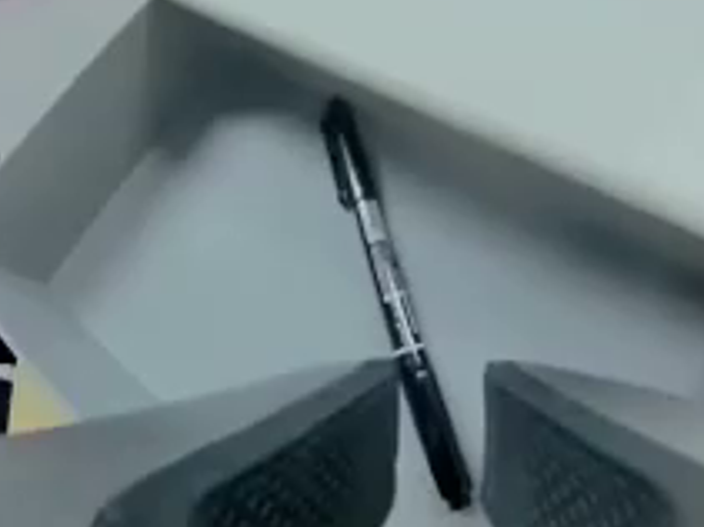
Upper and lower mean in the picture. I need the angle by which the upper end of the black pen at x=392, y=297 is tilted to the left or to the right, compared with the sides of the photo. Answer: left by 18 deg
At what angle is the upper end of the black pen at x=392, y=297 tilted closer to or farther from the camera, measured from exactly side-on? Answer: farther by 11 deg
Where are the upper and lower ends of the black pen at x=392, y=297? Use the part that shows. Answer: x=332, y=99 and x=465, y=507
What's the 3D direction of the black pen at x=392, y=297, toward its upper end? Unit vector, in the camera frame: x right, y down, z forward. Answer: x=-0.27, y=-0.93, z=0.24
